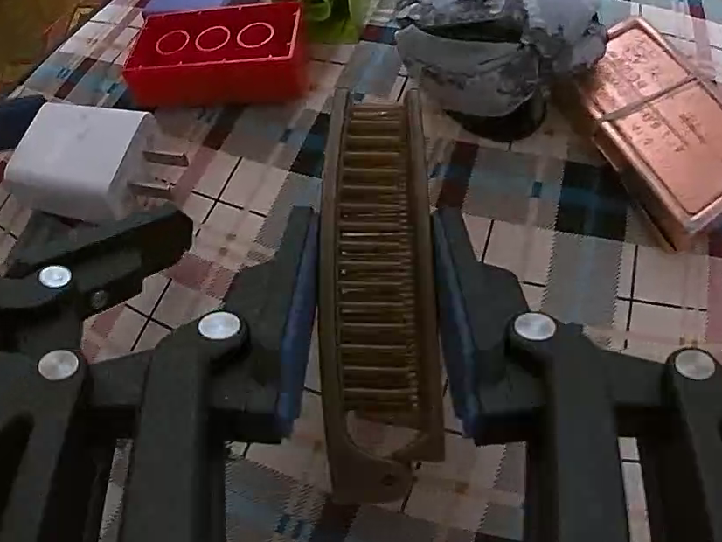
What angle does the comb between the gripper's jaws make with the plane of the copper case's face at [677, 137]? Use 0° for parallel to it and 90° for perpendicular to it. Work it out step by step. Ends: lower [383, 504]; upper [374, 90]
Axis, upper to lower (right, down, forward): x=0.00, y=0.92, z=-0.39
Other normal: x=-0.22, y=-0.36, z=-0.91
Result: 1 degree.
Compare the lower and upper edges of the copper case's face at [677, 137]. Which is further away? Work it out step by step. Normal (right, down, forward): x=-0.22, y=-0.36, z=-0.91
Result: Upper.
